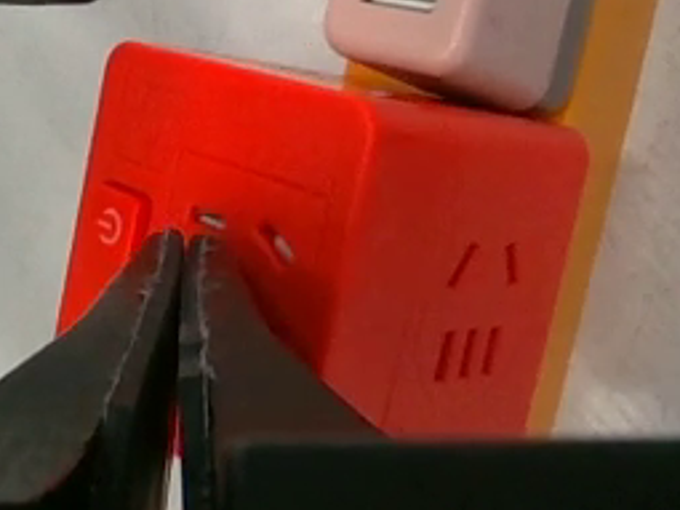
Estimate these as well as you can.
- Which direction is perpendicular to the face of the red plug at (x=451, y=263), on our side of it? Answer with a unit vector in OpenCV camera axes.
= (0.73, 0.28, -0.62)
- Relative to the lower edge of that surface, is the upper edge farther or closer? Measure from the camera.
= Closer
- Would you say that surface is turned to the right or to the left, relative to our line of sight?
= Right
